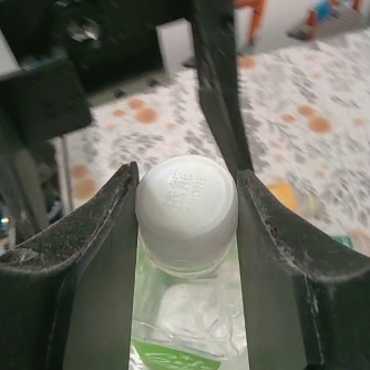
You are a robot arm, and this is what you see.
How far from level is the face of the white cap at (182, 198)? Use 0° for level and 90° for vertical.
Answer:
3°
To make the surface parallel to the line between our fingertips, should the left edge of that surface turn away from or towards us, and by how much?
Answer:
Turn it 6° towards us
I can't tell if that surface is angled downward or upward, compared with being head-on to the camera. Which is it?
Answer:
Up
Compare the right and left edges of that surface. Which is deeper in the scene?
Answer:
Left
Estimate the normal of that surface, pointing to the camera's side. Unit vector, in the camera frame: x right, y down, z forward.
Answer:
[-0.13, -0.60, -0.79]
